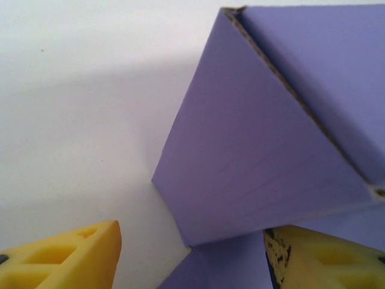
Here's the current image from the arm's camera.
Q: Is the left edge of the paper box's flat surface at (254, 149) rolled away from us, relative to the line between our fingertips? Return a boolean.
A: true
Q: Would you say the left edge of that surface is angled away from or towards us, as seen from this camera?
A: away
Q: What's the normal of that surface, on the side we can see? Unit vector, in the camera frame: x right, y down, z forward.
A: x=-0.81, y=0.36, z=-0.47
